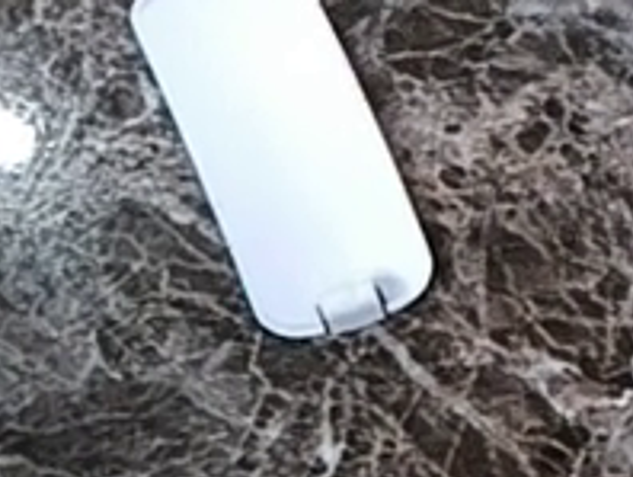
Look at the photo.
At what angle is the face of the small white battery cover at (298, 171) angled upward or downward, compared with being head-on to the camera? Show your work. Normal (right, down, forward): (-0.13, -0.23, -0.96)
Result: 17 deg upward
